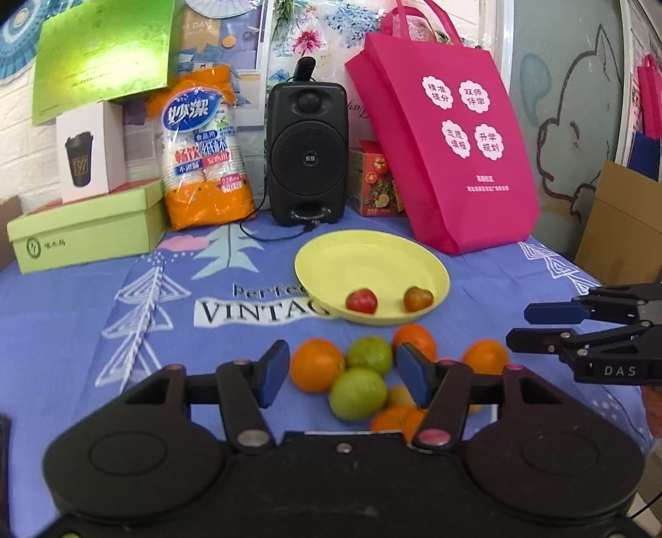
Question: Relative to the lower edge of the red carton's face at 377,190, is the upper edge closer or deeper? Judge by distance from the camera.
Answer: Closer

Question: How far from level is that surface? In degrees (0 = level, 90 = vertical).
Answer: 86°

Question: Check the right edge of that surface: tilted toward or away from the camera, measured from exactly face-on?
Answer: Away

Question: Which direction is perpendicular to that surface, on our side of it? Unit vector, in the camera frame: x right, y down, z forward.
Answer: [0.16, 0.45, -0.88]

